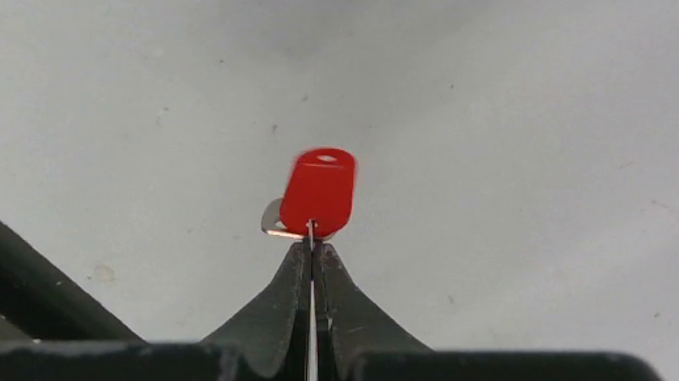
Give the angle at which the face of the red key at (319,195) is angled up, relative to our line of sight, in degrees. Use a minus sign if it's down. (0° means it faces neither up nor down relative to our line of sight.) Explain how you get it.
Normal (right, down, forward): (0.19, -0.54, -0.82)
Result: 33
